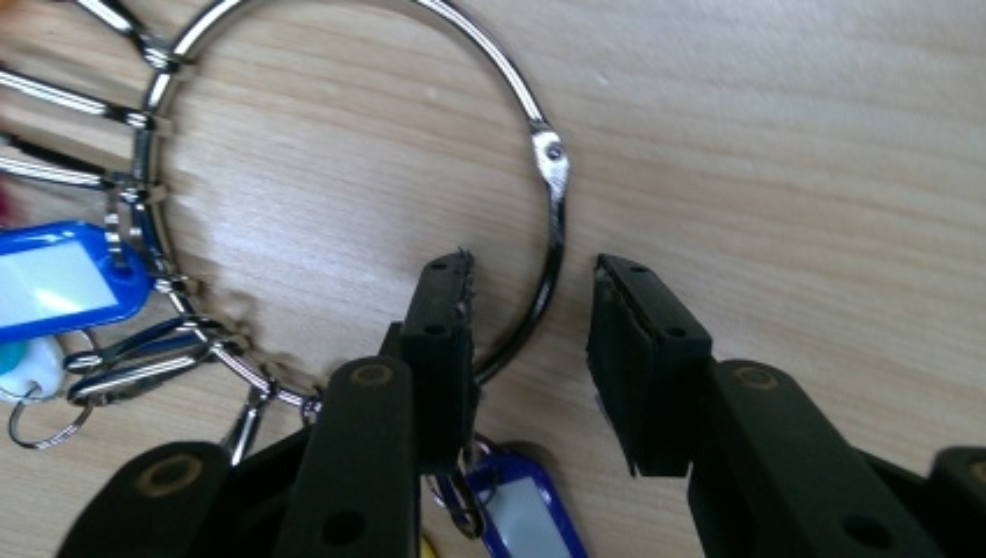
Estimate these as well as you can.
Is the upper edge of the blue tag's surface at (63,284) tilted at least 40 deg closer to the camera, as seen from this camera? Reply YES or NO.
NO
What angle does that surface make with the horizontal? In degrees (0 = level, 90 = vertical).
8 deg
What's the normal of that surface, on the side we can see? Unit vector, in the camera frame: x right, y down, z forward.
[0.11, 0.24, -0.96]
